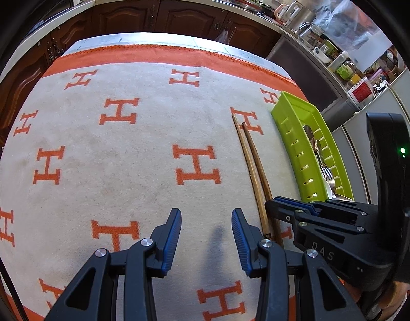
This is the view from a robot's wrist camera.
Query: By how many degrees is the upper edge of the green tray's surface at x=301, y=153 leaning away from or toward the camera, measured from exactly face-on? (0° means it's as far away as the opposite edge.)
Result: toward by 1 deg
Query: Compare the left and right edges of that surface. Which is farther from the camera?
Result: left
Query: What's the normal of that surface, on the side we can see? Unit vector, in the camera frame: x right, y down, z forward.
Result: [-0.97, 0.06, -0.25]
